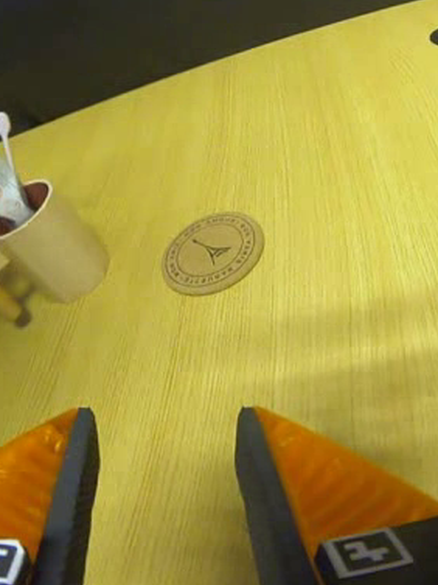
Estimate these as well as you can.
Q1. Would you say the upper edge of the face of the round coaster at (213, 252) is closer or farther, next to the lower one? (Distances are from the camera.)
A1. Farther.

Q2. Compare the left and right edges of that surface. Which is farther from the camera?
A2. Left.

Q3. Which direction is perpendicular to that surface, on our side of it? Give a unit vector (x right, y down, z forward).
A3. (-0.41, -0.56, -0.72)

